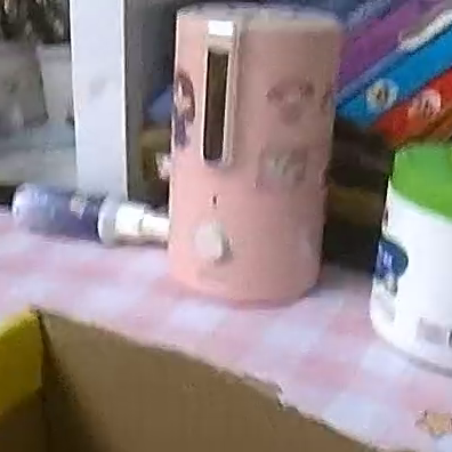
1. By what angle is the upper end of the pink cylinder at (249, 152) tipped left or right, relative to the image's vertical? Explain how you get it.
Ends: upper (257, 5); lower (241, 303)
Result: Right by 3°.
